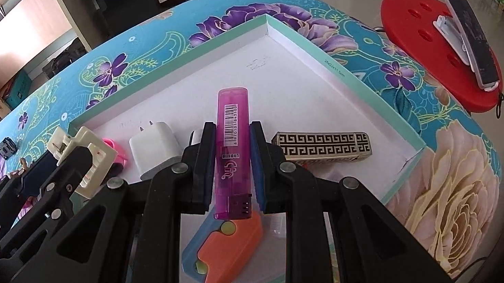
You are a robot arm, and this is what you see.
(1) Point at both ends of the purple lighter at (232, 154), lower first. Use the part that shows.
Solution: (234, 219) and (231, 87)
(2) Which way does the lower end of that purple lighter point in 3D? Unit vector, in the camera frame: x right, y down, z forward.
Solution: x=0.06, y=0.94, z=-0.33
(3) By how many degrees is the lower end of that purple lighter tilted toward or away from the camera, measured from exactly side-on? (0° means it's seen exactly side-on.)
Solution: toward by 18°
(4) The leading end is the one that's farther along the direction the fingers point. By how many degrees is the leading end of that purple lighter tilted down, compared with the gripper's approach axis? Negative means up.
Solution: -37
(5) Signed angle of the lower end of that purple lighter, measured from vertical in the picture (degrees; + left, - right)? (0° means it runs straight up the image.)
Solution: -1
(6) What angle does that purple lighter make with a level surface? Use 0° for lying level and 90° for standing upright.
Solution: 6°
